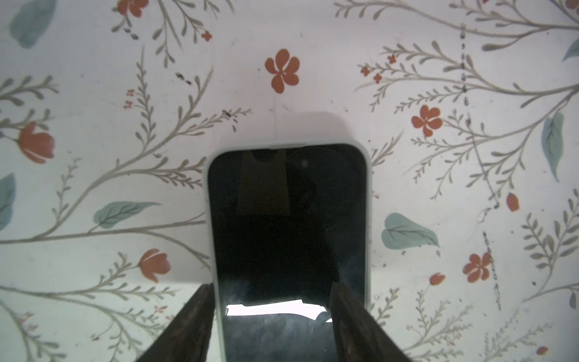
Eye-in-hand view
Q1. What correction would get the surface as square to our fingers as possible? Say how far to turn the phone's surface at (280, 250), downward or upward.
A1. turn it down by 17 degrees

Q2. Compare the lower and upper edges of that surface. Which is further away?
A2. lower

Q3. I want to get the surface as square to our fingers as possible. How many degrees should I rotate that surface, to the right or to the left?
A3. turn it left by 2 degrees

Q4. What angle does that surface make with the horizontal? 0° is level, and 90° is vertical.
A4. 2 degrees

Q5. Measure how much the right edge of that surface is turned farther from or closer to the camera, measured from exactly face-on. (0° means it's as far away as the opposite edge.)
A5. farther by 5 degrees

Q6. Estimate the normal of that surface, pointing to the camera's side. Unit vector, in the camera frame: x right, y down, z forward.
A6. x=0.12, y=0.17, z=-0.98

